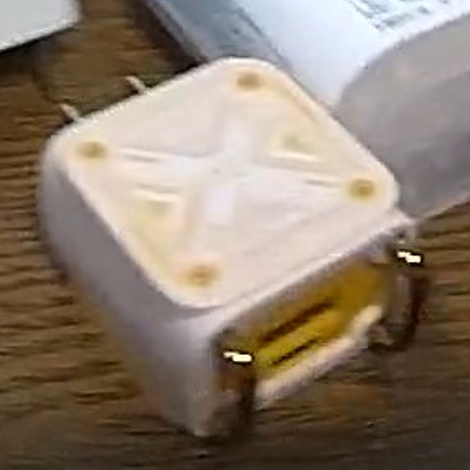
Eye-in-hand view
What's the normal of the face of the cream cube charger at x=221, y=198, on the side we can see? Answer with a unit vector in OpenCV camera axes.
x=0.04, y=-0.63, z=-0.78
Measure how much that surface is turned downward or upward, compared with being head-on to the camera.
upward by 41°
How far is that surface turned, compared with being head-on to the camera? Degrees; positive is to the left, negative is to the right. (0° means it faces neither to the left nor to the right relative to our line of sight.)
-2
